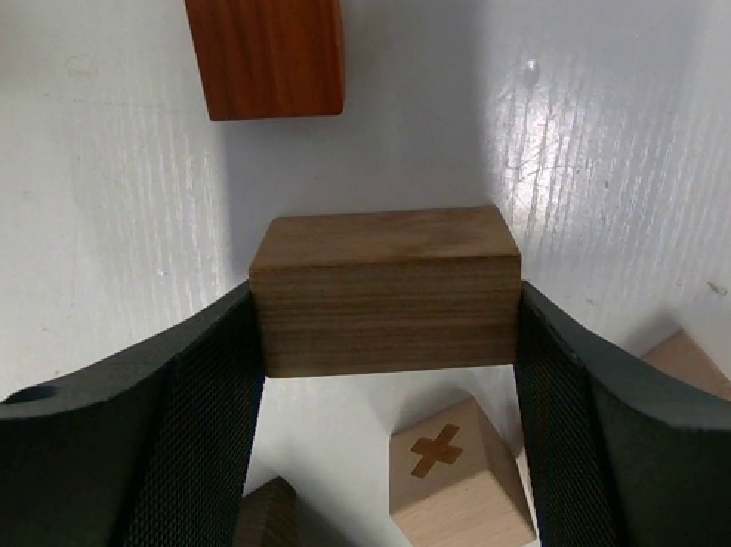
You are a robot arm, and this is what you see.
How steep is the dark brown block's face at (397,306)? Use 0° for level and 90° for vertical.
1°.
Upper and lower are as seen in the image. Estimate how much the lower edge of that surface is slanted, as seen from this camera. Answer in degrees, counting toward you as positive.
-30
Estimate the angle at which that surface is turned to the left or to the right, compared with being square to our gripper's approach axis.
Right by 3°.
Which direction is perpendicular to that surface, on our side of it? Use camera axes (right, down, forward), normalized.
[-0.03, 0.46, -0.89]
